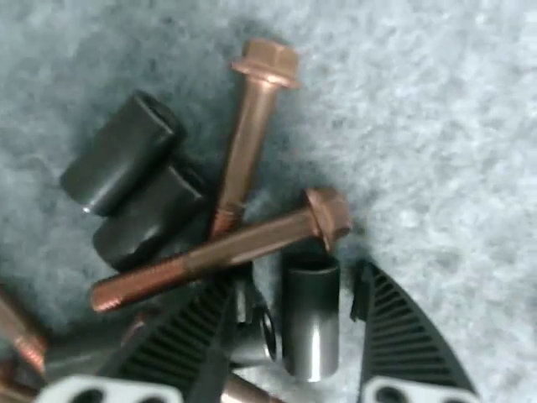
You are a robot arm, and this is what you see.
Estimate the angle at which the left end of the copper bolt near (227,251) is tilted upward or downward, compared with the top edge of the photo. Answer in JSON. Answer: {"direction": "down", "degrees": 20}
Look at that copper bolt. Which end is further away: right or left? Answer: left
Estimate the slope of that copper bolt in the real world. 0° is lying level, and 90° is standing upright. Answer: 1°
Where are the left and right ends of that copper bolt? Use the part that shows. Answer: (91,302) and (347,207)
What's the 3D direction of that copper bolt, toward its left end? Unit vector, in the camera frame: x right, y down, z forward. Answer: x=-0.93, y=0.35, z=0.12
